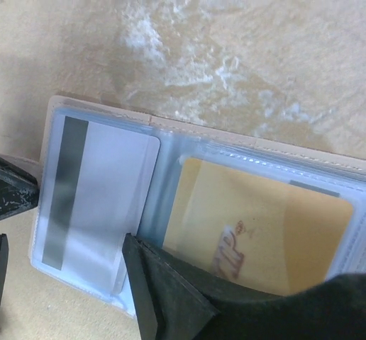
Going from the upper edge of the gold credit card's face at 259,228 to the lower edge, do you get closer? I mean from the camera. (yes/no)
no
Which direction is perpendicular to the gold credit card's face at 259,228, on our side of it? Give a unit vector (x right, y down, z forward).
[-0.19, 0.08, -0.98]
